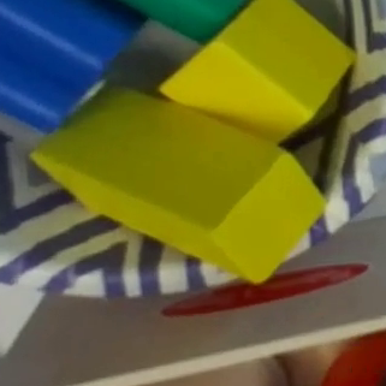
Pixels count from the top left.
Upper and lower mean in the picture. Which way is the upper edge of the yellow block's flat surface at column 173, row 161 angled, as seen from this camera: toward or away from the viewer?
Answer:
away
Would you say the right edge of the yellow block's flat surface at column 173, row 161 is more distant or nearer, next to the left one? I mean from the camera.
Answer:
nearer
